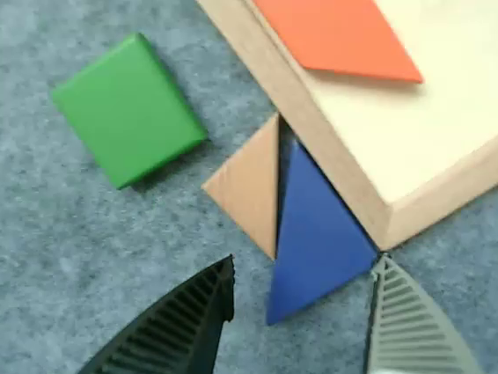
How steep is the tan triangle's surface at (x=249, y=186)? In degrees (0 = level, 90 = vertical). 1 degree
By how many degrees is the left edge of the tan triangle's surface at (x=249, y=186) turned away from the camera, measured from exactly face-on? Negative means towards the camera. 5
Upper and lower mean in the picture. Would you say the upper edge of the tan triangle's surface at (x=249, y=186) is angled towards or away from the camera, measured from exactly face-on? towards
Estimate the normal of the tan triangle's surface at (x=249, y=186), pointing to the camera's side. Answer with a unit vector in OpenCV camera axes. x=-0.09, y=0.24, z=-0.97
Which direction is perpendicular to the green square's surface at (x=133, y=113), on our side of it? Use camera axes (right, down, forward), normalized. x=-0.07, y=0.26, z=-0.96
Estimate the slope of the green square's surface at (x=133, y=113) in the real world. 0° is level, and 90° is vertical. 1 degree
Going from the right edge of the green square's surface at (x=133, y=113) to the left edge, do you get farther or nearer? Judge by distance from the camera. farther
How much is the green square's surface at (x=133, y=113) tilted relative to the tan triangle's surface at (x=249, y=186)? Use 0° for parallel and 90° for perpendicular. 1 degree
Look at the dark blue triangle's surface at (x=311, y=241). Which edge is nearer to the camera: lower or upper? upper
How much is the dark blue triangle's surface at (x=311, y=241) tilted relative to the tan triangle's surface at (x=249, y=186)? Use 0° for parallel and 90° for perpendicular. 1 degree
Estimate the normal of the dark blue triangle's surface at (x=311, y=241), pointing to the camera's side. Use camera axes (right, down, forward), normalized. x=-0.09, y=0.23, z=-0.97
